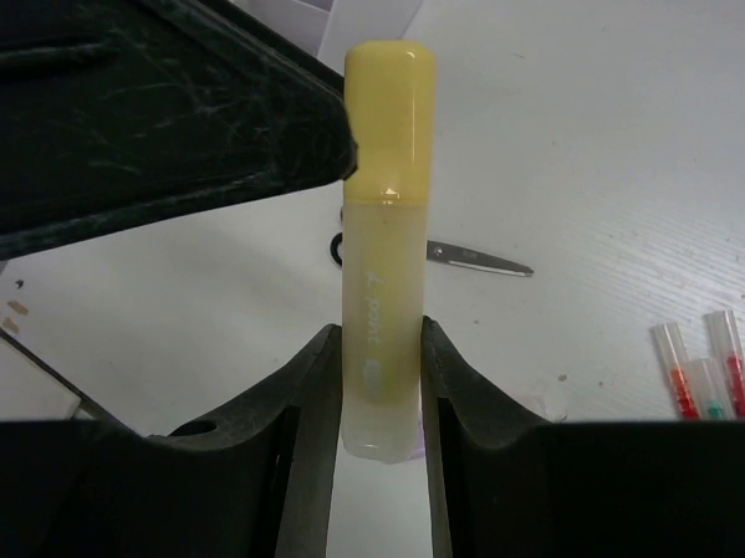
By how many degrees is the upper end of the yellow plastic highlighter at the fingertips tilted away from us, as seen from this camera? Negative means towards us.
-12

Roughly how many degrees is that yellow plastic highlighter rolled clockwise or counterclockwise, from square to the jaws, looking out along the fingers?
4 degrees CW.

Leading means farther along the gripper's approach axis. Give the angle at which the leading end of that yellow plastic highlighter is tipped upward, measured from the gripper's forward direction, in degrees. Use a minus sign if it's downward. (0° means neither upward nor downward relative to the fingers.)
52

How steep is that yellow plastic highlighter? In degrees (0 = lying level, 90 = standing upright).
23 degrees.

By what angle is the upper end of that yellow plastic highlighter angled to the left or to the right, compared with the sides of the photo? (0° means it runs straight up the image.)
2 degrees right.

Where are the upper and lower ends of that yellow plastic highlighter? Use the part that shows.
(x=394, y=40) and (x=378, y=462)

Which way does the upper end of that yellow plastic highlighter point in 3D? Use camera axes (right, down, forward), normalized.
[0.03, -0.97, -0.23]

